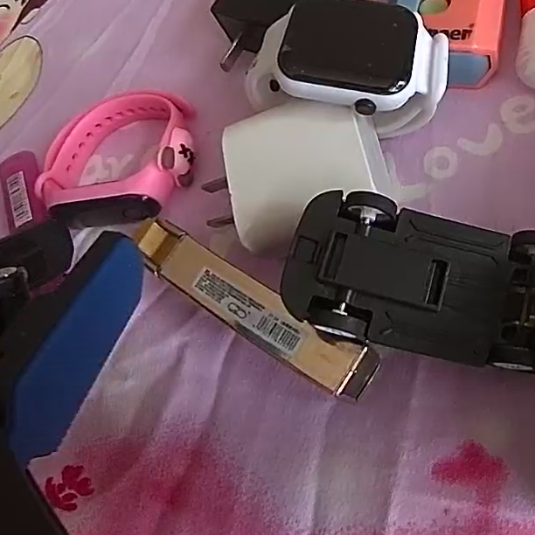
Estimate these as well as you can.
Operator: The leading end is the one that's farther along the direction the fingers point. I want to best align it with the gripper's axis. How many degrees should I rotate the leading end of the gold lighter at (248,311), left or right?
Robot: Turn it right by 55°
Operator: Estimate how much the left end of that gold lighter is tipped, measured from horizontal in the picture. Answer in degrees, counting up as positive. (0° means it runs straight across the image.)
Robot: 36
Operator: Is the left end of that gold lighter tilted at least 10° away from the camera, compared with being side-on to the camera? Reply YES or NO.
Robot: YES
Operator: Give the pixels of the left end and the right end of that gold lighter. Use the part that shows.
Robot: (139,225) and (364,388)
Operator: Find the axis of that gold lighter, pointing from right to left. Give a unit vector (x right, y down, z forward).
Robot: (-0.72, -0.48, 0.49)
